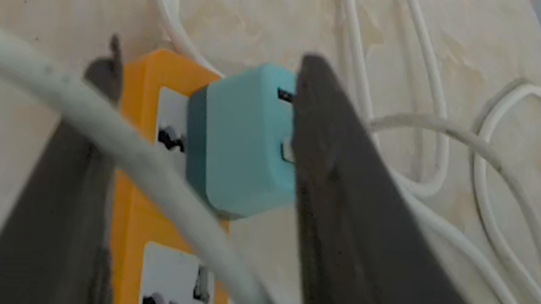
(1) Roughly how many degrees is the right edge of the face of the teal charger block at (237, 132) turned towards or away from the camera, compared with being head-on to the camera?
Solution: Towards the camera by 44°.
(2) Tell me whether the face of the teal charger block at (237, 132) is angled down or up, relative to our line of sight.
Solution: Up.
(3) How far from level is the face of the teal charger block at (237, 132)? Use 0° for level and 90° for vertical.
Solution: 87°.
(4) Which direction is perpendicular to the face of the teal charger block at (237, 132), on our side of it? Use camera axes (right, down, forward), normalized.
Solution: x=-0.65, y=-0.15, z=-0.74
